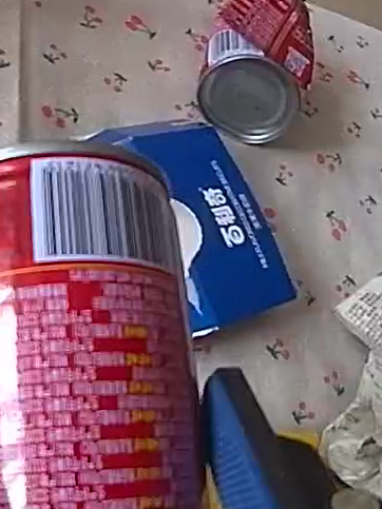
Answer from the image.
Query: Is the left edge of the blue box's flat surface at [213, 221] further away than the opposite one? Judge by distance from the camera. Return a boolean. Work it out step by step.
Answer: Normal (right, down, forward): (0.45, -0.42, -0.79)
Result: false
